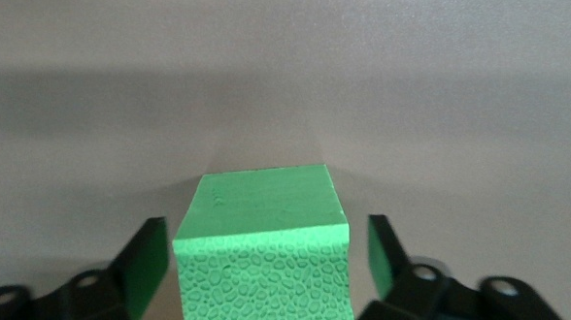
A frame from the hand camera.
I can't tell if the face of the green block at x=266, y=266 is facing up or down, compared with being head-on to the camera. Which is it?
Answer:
Down
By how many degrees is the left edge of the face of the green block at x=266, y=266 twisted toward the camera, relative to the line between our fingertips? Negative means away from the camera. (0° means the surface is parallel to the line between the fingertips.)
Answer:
3
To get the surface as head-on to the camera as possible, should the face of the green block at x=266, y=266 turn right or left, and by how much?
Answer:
0 degrees
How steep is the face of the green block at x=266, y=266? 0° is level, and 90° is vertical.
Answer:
4 degrees
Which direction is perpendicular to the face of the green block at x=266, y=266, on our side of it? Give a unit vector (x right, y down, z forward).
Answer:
x=0.05, y=0.26, z=-0.97
